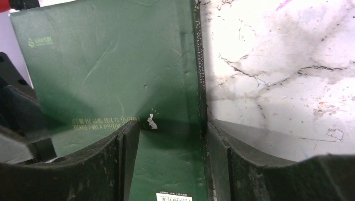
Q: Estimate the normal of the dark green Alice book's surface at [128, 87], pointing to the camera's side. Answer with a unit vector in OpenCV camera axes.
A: [-0.22, 0.28, -0.93]
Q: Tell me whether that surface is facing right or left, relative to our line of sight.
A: Left.
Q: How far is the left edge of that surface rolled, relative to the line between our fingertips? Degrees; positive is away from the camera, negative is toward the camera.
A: 12
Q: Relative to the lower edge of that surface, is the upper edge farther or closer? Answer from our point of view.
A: Closer.
